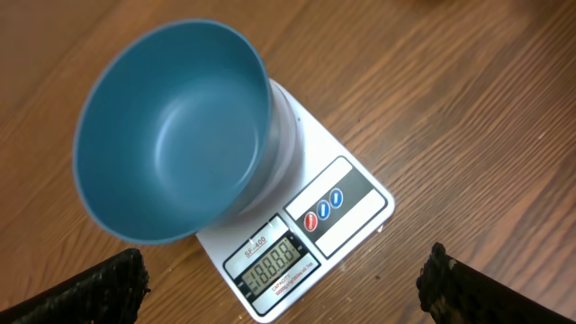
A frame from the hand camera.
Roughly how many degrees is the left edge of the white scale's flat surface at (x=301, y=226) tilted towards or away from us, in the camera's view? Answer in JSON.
{"direction": "away", "degrees": 11}
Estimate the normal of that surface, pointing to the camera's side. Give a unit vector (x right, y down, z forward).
[-0.24, -0.18, -0.95]
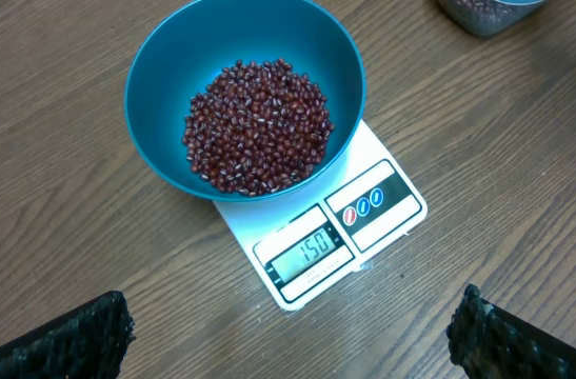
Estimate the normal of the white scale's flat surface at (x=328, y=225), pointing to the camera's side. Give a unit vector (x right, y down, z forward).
[-0.02, -0.21, -0.98]
